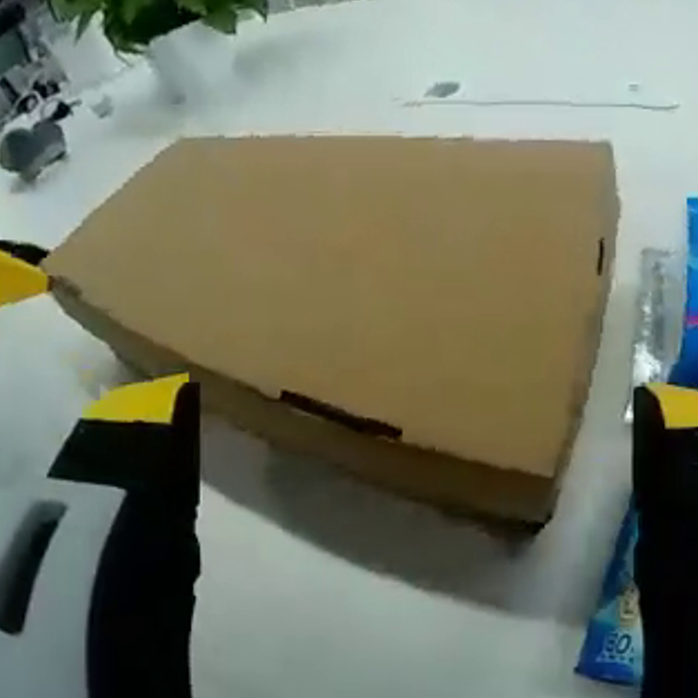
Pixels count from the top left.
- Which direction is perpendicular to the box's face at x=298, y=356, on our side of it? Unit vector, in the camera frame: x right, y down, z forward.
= (-0.31, -0.54, -0.78)
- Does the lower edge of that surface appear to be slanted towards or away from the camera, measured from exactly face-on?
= Towards.
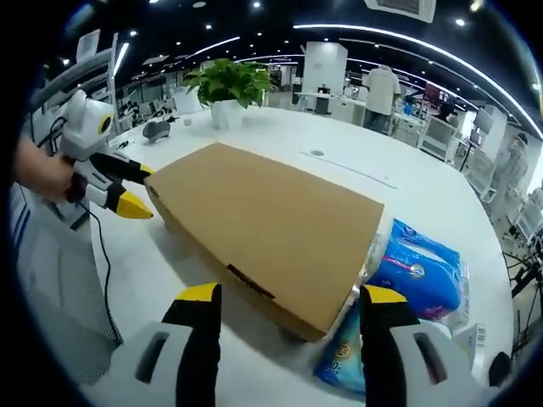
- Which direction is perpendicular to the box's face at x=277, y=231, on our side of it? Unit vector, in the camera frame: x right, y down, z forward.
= (-0.03, -0.76, -0.64)
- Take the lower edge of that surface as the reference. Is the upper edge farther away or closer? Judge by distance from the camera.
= Farther away.
